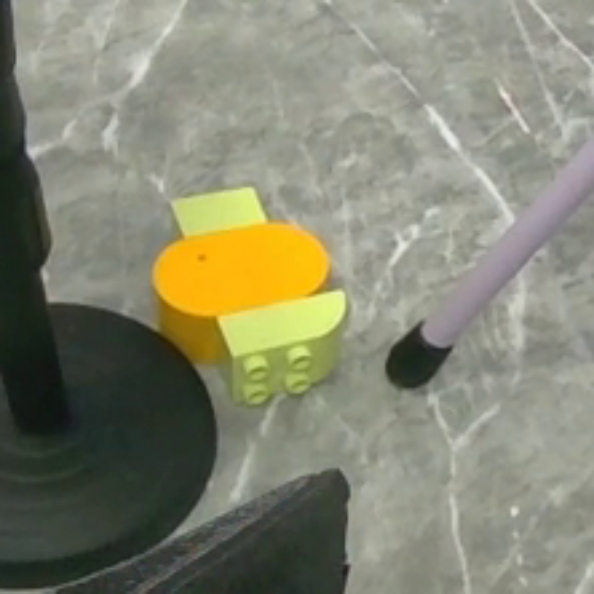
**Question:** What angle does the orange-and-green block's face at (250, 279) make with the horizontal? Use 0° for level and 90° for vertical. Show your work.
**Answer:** Normal (right, down, forward): x=0.03, y=-0.60, z=-0.80
Up: x=0.04, y=-0.60, z=-0.80
Result: 1 deg.

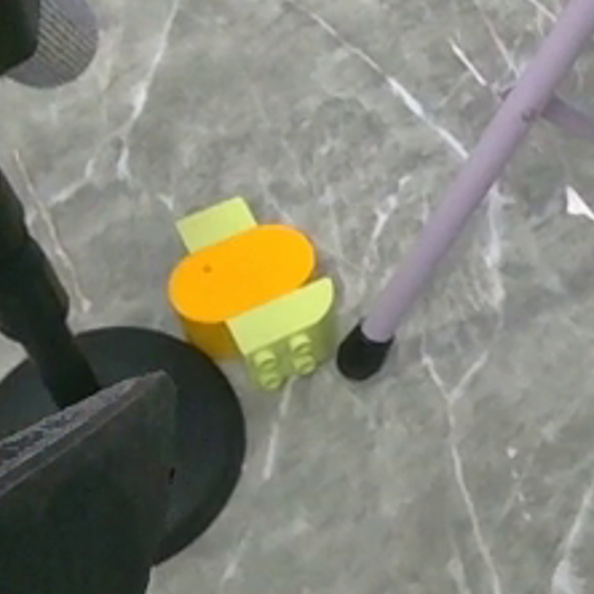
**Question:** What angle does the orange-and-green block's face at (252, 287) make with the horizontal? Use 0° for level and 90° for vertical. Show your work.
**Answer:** Normal (right, down, forward): x=-0.12, y=-0.51, z=-0.85
Up: x=-0.12, y=-0.54, z=-0.84
Result: 2 deg.

